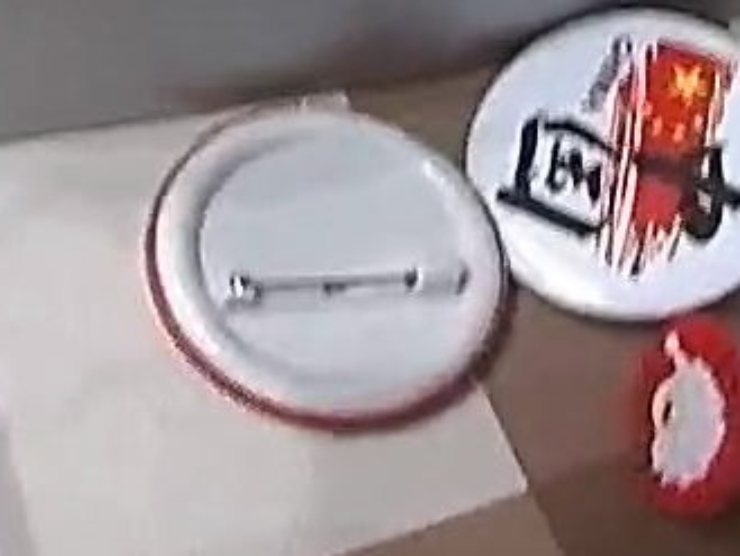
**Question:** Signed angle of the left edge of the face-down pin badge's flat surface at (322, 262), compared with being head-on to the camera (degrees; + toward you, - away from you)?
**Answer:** 13

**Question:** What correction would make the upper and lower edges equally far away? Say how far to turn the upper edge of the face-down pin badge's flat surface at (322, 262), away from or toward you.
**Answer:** turn it 27° toward me

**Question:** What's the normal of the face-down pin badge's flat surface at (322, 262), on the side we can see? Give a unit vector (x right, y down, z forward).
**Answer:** x=0.23, y=-0.43, z=-0.87

